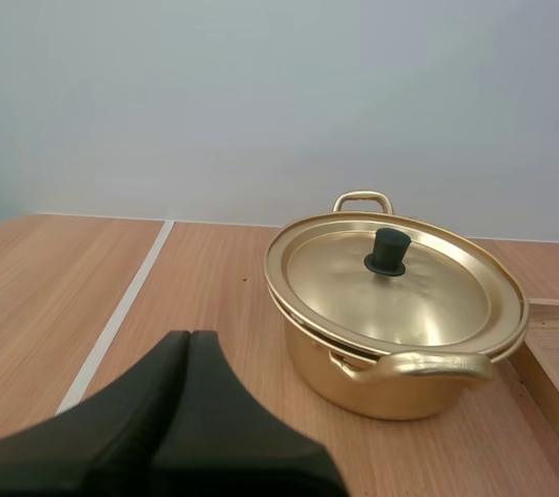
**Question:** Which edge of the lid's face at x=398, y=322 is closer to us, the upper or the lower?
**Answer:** lower

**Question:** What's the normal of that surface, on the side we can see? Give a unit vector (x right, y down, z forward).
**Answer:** x=0.06, y=-0.86, z=-0.51

